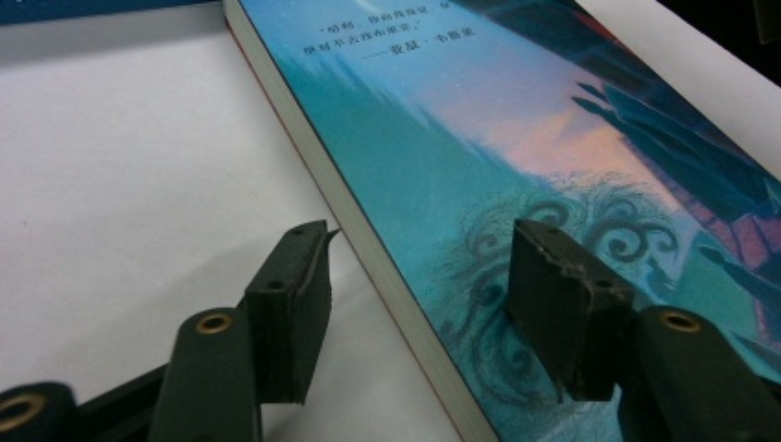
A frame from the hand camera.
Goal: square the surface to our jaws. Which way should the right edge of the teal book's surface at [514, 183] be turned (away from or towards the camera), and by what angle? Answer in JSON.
{"turn": "towards", "degrees": 13}
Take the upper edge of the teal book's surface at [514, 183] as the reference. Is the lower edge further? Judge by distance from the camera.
no
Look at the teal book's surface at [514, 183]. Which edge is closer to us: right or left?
left
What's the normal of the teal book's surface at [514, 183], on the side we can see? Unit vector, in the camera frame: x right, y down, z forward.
x=0.23, y=-0.46, z=-0.86
